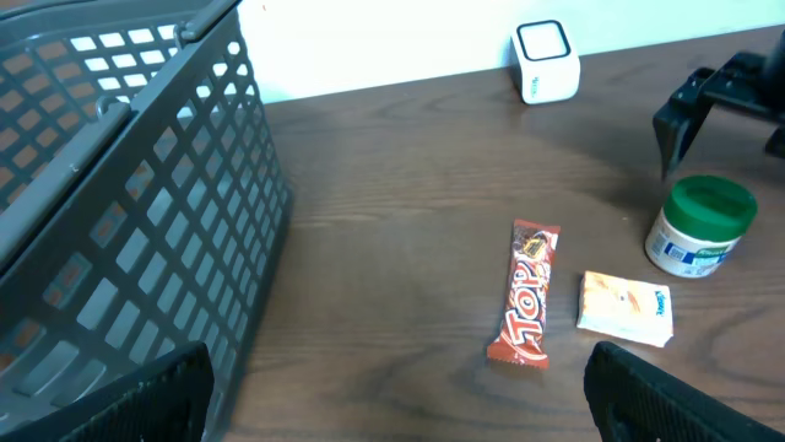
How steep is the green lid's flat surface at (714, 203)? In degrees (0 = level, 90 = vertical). 4°
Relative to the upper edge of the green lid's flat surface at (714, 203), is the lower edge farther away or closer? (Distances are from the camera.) closer
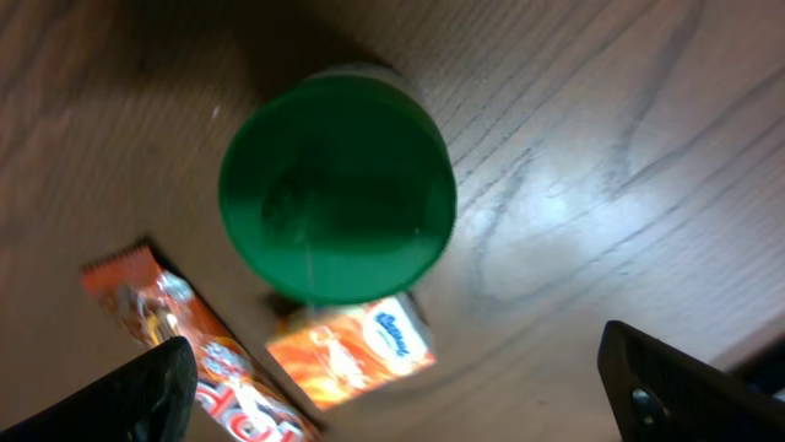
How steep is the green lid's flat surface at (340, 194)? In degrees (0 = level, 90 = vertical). 4°
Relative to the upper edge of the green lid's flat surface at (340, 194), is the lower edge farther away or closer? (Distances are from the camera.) farther away
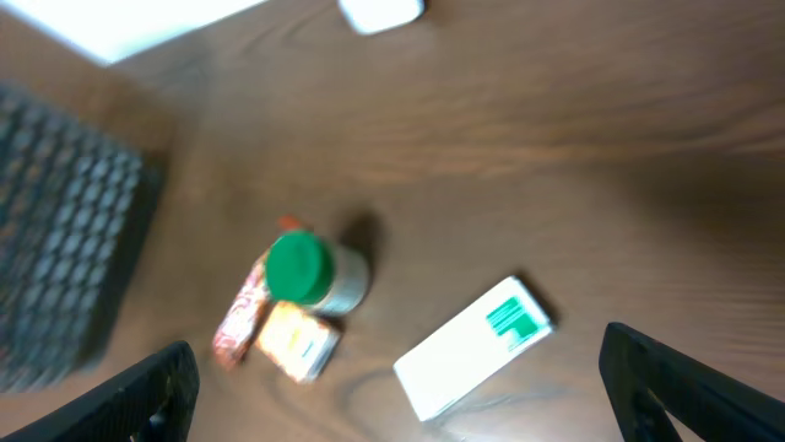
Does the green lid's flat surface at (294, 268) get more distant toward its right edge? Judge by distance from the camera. no
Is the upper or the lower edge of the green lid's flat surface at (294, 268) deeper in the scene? upper
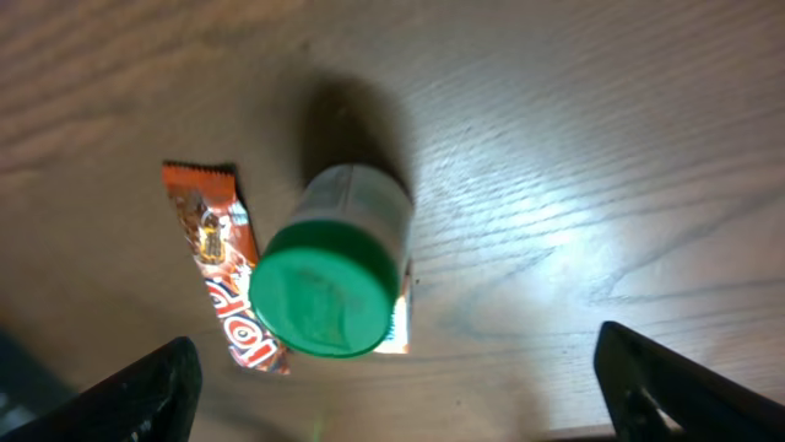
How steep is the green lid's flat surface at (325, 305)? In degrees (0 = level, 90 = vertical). 5°
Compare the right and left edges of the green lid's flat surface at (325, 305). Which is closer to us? right
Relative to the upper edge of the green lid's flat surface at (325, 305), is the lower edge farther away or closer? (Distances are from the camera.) farther away
